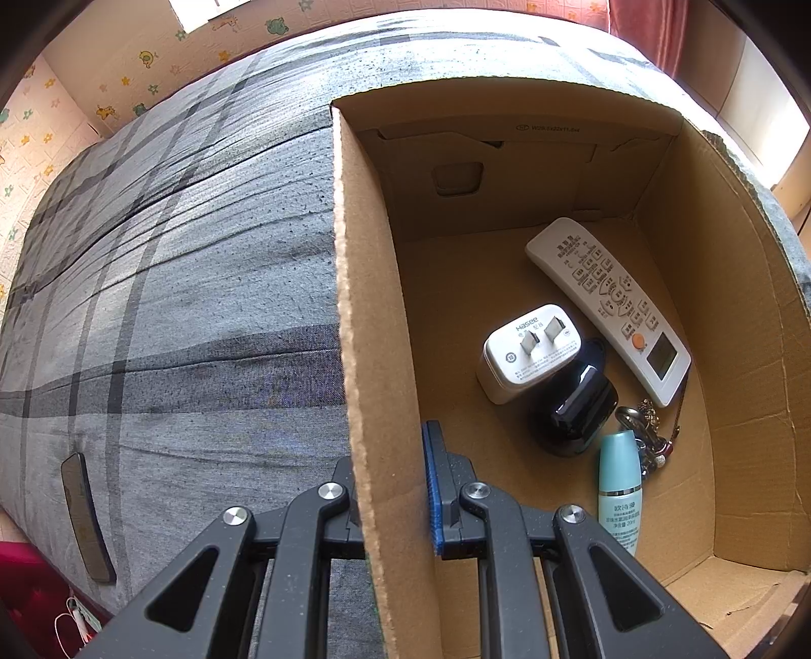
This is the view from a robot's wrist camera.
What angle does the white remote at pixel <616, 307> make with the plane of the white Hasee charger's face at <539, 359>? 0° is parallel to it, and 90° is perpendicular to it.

5°

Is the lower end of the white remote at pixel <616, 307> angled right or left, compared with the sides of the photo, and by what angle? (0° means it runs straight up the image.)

39° right

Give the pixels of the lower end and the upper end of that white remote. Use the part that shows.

<678, 396> and <542, 228>

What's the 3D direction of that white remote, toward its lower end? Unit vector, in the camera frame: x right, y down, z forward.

(0.63, 0.73, -0.27)

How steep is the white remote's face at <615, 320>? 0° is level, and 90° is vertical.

6°

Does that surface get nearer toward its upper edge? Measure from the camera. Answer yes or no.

no

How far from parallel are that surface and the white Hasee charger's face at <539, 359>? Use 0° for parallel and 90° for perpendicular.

5°

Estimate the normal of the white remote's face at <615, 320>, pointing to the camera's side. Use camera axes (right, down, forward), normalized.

(-0.06, -0.30, -0.95)

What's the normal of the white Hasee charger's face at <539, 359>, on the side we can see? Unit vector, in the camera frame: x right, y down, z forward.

(-0.13, -0.35, -0.93)

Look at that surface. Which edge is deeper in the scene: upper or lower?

the upper edge

